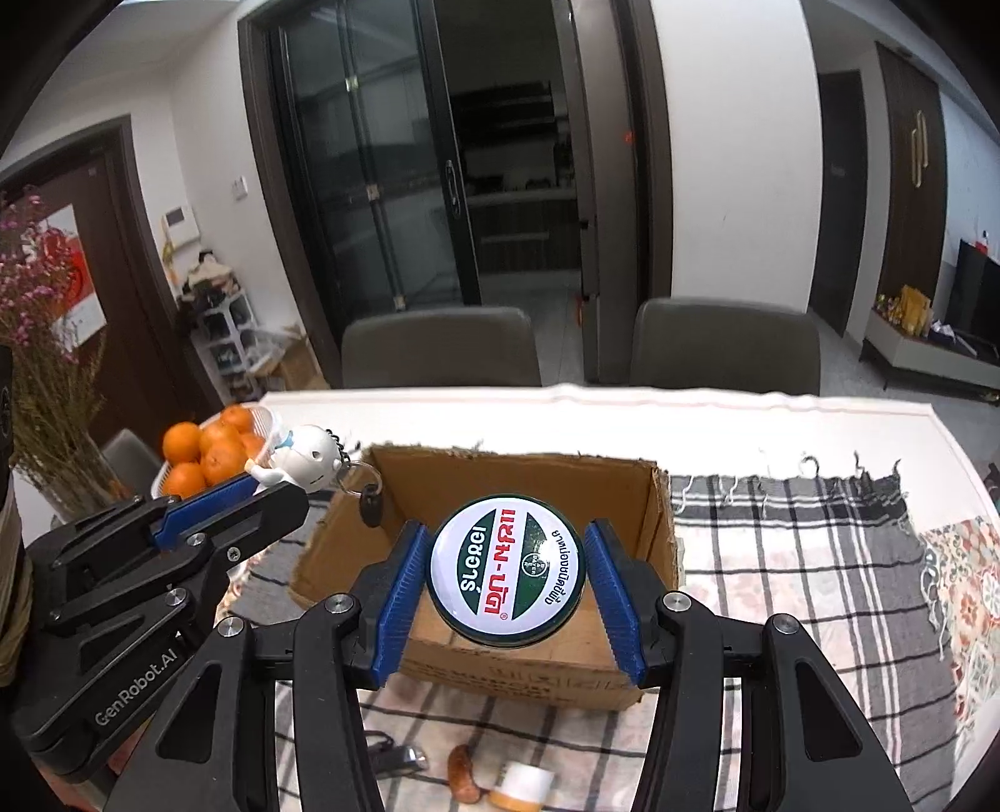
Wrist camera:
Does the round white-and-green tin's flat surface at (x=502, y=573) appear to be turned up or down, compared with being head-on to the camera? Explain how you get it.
Normal (right, down, forward): x=-0.07, y=-0.66, z=-0.75
Result: up
